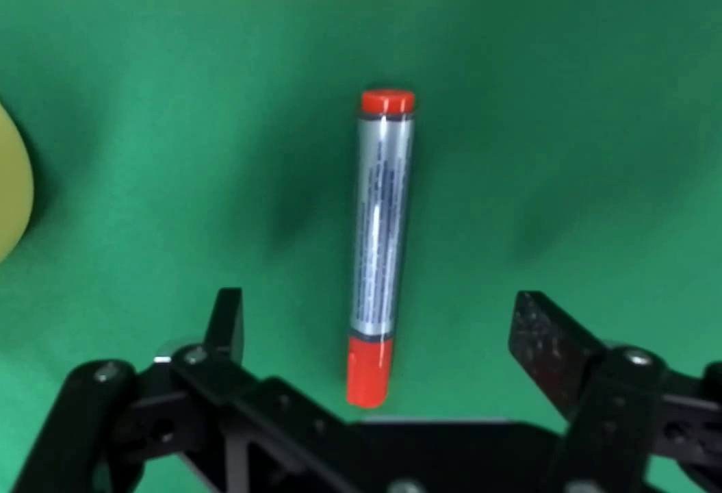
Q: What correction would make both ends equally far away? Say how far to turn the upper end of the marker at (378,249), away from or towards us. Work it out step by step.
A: Ends: upper (390,89); lower (367,407)
Axis, lower to upper (right, down, forward): [0.05, -0.90, -0.43]
Result: turn it 28 degrees away from us
